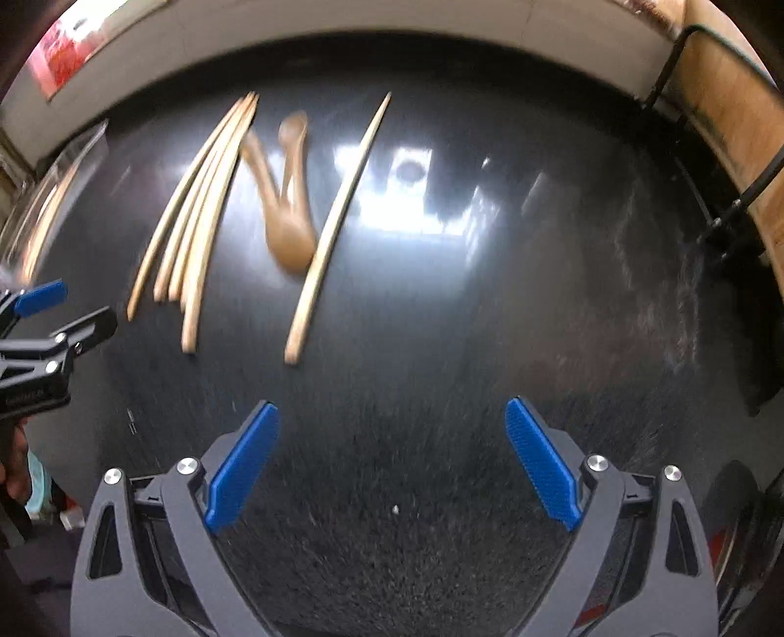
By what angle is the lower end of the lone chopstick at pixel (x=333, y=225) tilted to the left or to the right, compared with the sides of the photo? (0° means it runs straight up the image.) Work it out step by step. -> Ends: lower (x=289, y=365); upper (x=391, y=92)
Result: 21 degrees to the left
